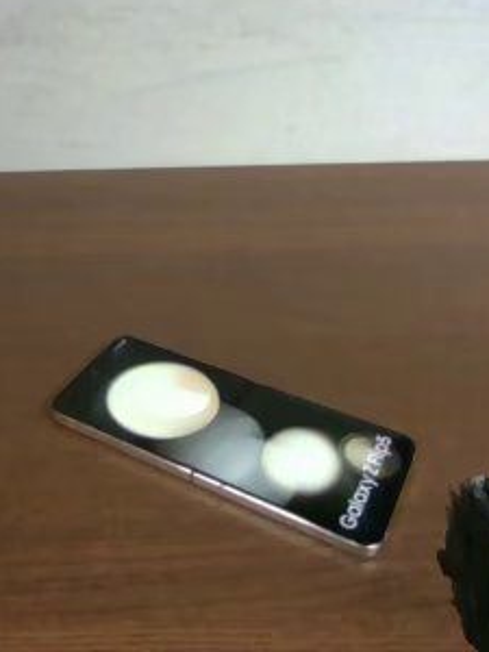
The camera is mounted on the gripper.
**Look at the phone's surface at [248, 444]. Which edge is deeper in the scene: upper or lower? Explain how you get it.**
Normal (right, down, forward): (0.03, -0.80, -0.59)
Result: the upper edge

